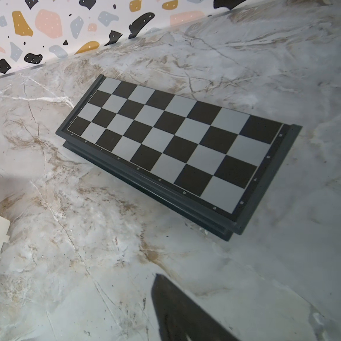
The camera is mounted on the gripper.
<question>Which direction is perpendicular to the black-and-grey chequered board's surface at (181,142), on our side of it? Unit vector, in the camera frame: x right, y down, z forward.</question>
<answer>(0.09, -0.44, -0.89)</answer>
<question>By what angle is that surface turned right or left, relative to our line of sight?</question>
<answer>7 degrees right</answer>
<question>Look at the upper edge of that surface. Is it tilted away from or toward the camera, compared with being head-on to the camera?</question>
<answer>Away</answer>
